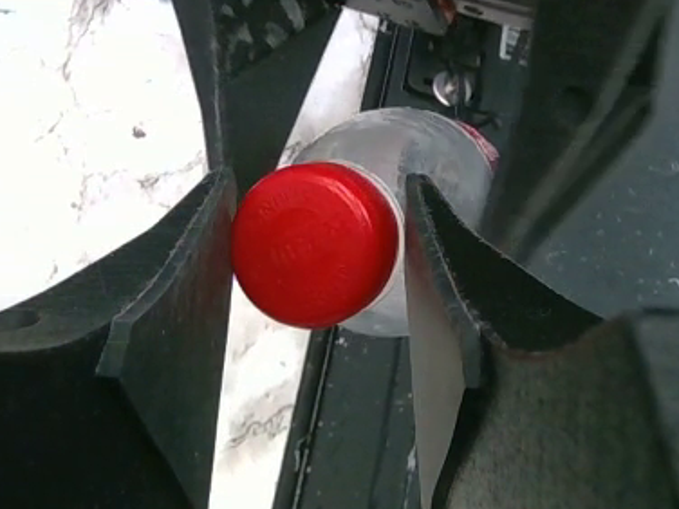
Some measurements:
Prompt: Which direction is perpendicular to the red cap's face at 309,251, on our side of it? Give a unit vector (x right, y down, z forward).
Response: x=-0.22, y=0.15, z=-0.96

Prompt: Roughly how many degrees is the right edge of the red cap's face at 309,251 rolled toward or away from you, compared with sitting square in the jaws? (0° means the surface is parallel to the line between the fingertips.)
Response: 12 deg toward me

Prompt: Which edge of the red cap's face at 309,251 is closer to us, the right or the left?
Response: The right edge

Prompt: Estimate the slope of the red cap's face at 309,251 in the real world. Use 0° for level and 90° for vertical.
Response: 35 deg

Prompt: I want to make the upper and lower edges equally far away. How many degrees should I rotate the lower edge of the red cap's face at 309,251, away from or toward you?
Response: Turn it 8 deg toward me

